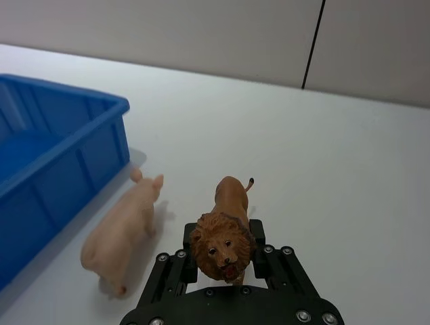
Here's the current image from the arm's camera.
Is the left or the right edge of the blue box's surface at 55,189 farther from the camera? the right edge
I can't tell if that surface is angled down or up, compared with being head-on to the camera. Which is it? down
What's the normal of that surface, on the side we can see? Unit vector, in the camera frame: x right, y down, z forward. [0.94, 0.30, -0.18]
